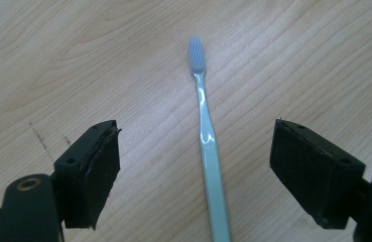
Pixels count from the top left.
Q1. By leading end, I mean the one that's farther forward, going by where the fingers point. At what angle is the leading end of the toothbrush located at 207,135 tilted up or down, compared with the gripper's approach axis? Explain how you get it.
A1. Ends: upper 193,37; lower 221,241
Axis, lower to upper (right, down, forward): (-0.12, -0.99, 0.10)
Fingers: (-0.06, -0.30, 0.95)
Result: 66 degrees up.

